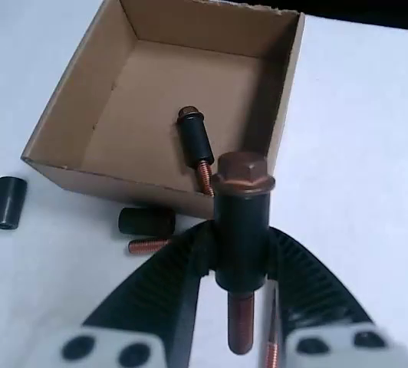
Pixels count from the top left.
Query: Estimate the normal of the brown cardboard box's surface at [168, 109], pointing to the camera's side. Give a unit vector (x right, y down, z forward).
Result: x=-0.13, y=-0.44, z=-0.89
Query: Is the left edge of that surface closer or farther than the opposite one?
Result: farther
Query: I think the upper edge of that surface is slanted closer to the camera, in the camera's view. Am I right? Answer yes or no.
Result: no
